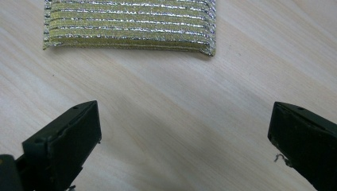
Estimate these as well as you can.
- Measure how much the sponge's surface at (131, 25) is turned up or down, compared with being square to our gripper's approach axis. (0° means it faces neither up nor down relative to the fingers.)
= 28 deg up.
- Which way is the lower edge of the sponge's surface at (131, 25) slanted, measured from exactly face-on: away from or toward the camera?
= Toward.
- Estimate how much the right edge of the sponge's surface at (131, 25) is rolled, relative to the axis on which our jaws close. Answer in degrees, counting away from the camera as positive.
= 3
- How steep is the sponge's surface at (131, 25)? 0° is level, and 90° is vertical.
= 2 deg.
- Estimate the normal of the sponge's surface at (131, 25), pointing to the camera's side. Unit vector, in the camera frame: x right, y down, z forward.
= (0.05, -0.18, -0.98)
